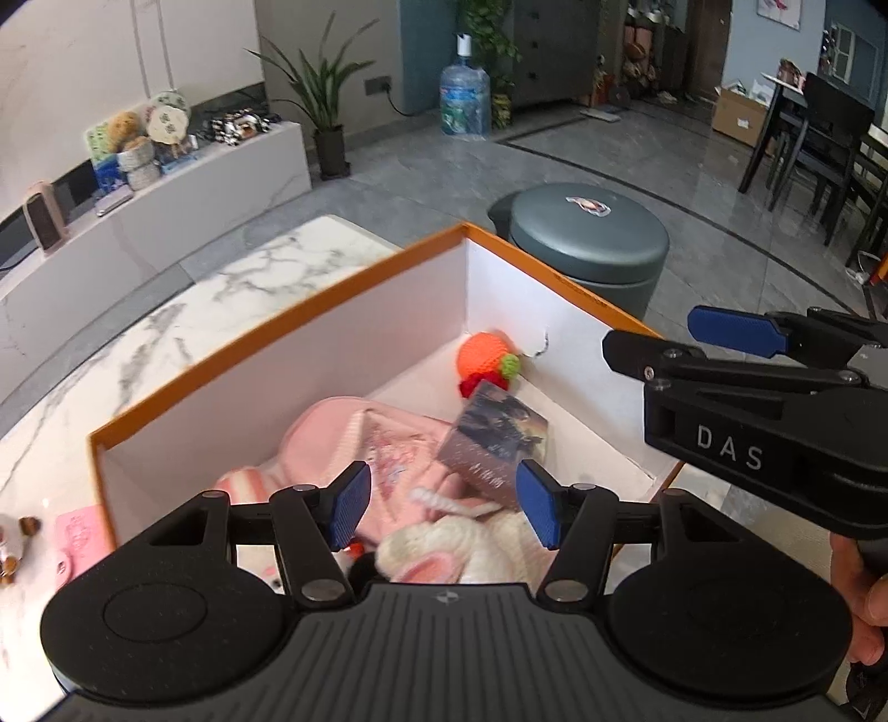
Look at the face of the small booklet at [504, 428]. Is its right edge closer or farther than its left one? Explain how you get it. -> Normal (right, down, forward): x=0.45, y=-0.79, z=-0.42
Result: Farther.
